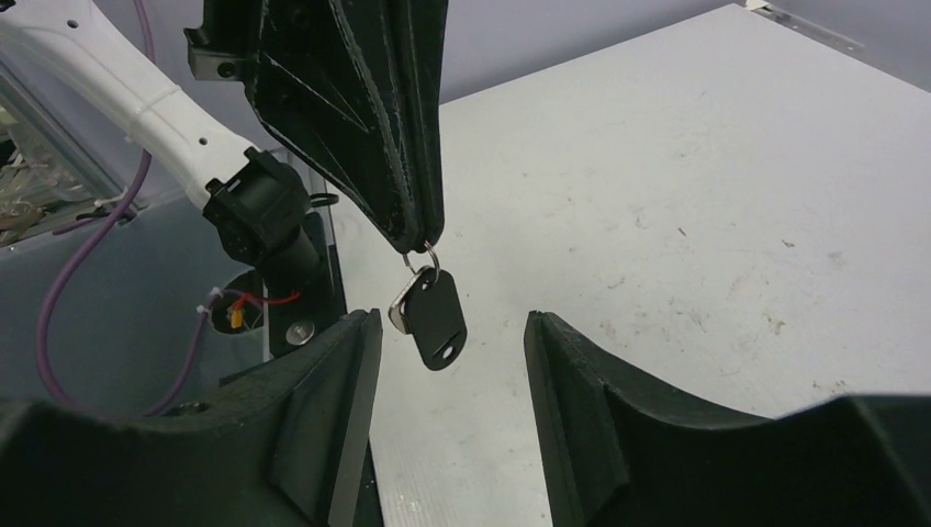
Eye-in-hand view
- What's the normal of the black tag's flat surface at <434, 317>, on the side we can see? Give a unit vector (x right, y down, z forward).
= [0.61, 0.24, -0.76]
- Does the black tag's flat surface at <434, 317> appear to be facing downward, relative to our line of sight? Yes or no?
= yes
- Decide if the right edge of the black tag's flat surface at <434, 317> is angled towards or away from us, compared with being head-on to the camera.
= away
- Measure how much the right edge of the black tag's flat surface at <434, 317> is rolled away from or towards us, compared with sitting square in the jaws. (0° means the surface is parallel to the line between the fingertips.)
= 37° away
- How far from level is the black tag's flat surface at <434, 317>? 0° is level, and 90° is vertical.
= 74°
